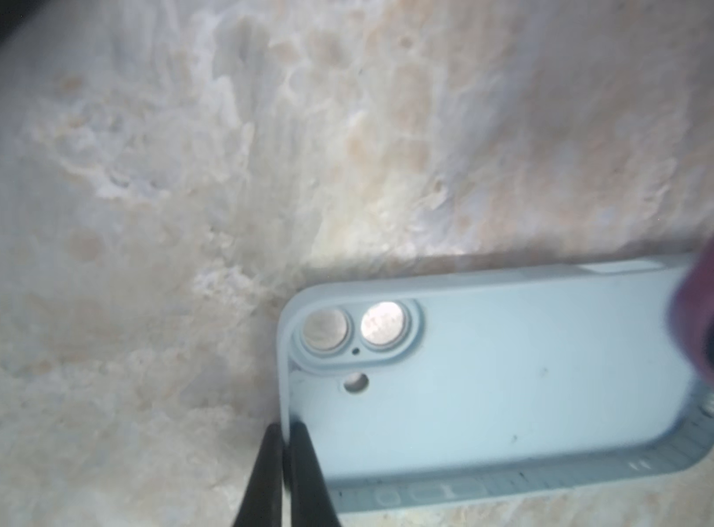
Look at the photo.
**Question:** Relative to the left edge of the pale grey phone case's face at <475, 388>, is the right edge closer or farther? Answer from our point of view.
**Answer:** farther

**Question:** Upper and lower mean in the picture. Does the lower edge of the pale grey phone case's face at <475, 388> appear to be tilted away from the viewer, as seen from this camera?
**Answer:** yes

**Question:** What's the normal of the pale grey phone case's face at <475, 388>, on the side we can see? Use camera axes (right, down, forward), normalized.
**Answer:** x=0.30, y=0.26, z=-0.92

